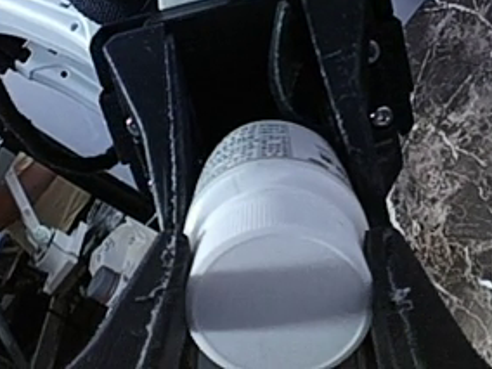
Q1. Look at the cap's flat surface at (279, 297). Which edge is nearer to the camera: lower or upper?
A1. Upper

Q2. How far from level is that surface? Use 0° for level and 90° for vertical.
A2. 76°

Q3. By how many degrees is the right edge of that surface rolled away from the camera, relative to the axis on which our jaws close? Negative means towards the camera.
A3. 0

